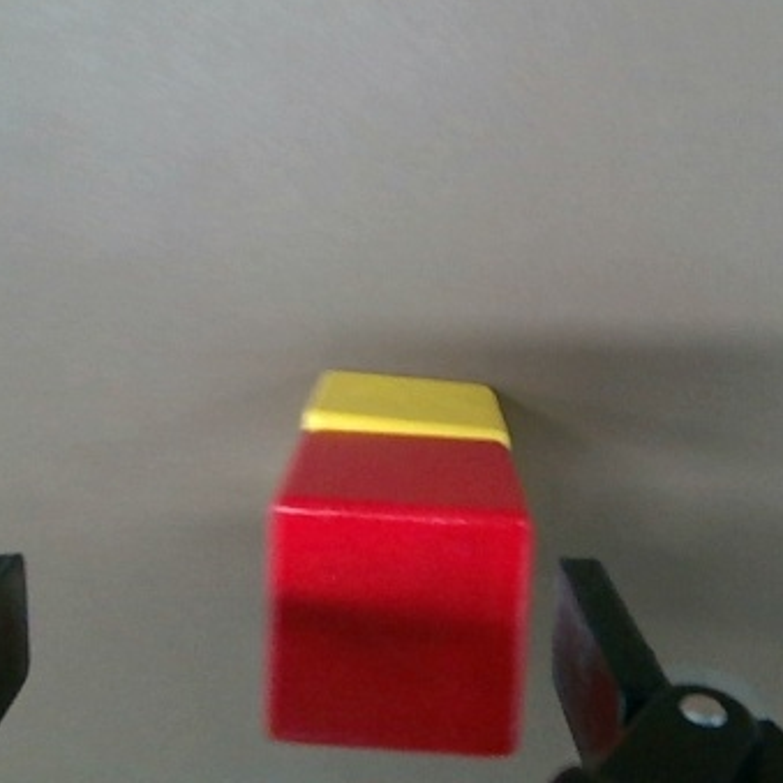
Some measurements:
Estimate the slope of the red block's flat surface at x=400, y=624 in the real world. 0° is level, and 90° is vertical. 0 degrees
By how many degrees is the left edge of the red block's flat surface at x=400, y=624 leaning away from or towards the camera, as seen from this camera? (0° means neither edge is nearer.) away from the camera by 1 degree
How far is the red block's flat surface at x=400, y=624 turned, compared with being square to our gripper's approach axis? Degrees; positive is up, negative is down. 0
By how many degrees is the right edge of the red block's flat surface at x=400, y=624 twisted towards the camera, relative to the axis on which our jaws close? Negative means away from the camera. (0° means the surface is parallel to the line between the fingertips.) 4
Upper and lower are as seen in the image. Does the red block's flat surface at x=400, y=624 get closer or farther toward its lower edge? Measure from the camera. farther
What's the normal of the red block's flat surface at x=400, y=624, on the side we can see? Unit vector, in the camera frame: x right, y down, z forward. x=-0.03, y=0.25, z=-0.97
